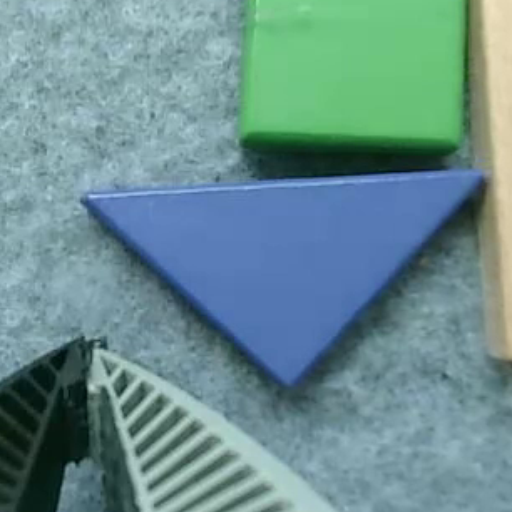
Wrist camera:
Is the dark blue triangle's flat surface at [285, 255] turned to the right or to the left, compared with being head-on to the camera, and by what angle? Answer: right by 7 deg
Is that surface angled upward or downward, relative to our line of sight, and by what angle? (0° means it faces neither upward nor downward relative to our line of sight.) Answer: up by 3 deg
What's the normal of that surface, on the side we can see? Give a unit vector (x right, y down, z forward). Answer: [0.08, -0.05, -1.00]
